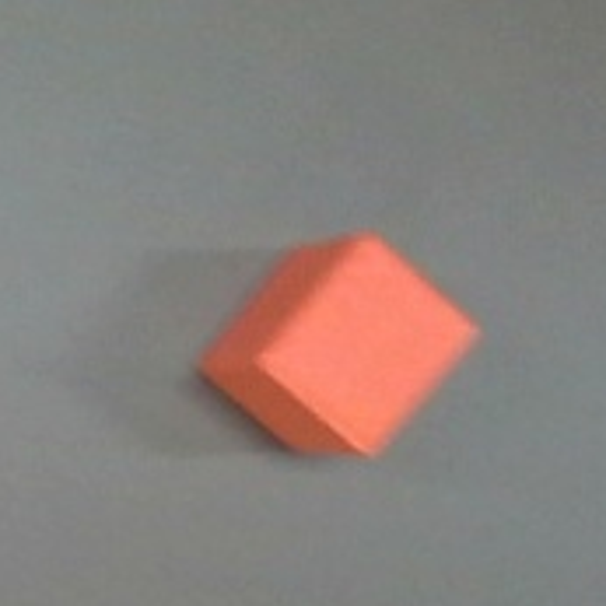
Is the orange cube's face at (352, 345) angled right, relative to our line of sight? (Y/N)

Y

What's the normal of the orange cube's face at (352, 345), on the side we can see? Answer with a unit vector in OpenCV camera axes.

[0.46, 0.03, -0.89]

